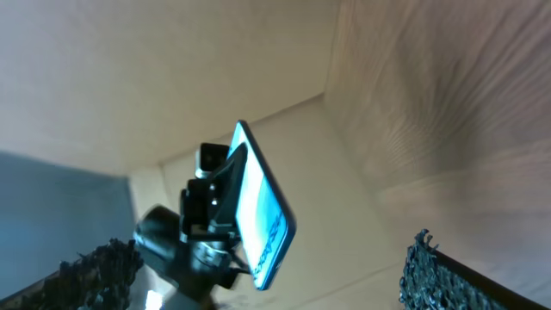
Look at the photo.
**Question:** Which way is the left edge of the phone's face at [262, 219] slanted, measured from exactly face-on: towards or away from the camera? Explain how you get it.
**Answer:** Normal (right, down, forward): (-0.90, -0.11, -0.43)
Result: Away

